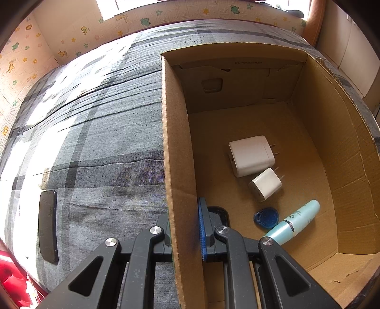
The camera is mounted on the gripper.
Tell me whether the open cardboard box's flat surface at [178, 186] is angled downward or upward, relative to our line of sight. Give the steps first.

Normal (right, down, forward): x=0.92, y=-0.27, z=-0.30
Result: up

